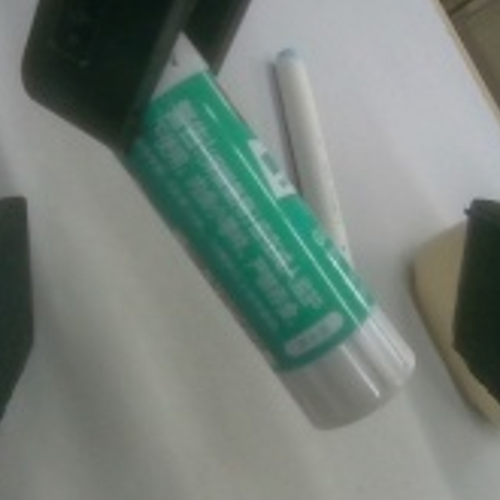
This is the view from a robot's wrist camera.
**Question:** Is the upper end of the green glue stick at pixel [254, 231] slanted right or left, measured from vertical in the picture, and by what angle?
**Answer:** left by 34 degrees

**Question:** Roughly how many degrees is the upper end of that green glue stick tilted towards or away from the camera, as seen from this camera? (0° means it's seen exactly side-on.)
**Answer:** towards by 5 degrees

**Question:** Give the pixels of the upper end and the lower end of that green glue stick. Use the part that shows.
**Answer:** [141, 65] and [374, 409]

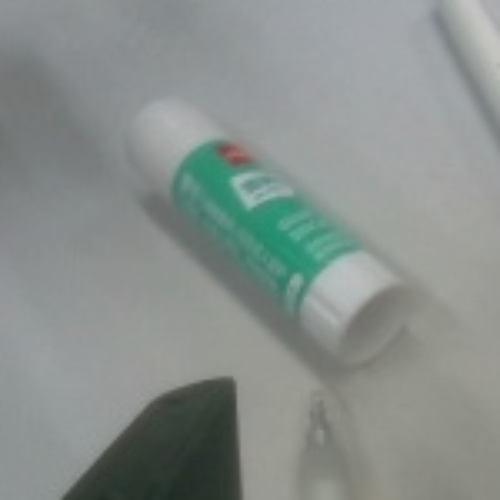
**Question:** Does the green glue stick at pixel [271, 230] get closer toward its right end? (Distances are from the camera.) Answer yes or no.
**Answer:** yes

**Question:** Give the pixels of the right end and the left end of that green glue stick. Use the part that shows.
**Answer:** [390, 337] and [139, 112]

